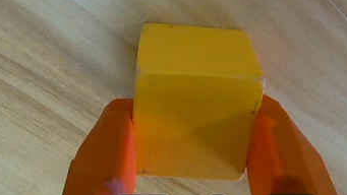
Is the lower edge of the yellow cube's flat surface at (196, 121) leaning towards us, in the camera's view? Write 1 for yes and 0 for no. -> 0
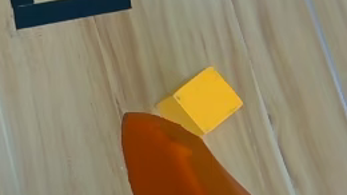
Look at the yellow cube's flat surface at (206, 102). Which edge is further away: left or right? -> The right edge
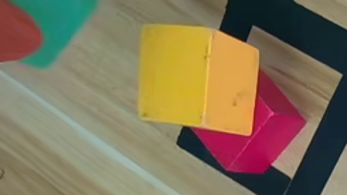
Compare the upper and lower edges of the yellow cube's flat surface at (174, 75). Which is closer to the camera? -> The lower edge
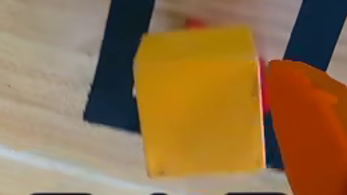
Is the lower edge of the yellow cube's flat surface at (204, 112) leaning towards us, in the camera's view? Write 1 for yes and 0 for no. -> 0
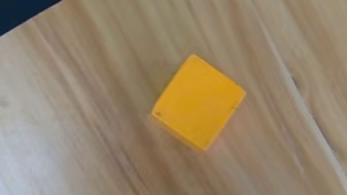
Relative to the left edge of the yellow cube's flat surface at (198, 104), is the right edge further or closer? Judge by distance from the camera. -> Further
